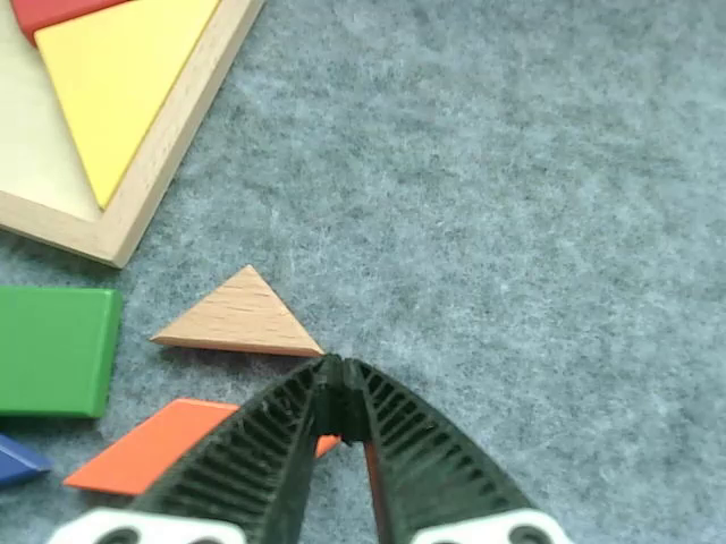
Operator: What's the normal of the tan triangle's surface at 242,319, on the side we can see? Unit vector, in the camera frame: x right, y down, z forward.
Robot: (0.04, -0.29, -0.96)
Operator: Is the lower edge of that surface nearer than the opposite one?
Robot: Yep.
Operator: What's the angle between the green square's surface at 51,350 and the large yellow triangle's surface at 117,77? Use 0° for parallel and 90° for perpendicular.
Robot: 2°.
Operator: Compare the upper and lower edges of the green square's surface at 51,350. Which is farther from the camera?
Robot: Upper.
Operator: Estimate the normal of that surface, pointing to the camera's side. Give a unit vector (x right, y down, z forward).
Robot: (0.05, -0.31, -0.95)
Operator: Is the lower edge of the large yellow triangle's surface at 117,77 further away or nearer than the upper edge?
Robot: Nearer.
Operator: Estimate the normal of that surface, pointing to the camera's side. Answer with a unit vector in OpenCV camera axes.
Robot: (0.03, -0.29, -0.96)
